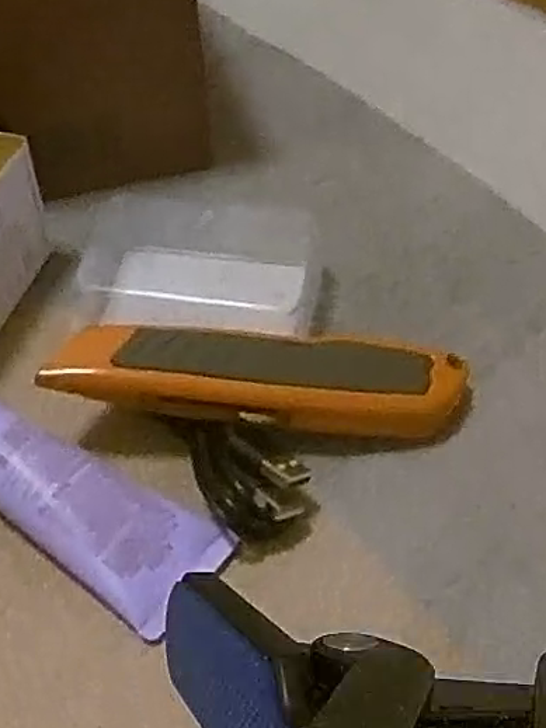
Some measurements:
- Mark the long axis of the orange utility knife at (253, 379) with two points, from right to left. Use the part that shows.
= (466, 405) and (39, 354)
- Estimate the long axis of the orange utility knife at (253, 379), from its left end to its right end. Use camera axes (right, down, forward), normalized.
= x=0.99, y=0.12, z=0.12
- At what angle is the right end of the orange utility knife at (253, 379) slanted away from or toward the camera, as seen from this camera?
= 6° away from the camera
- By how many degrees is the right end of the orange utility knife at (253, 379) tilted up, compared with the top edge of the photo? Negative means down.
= -7
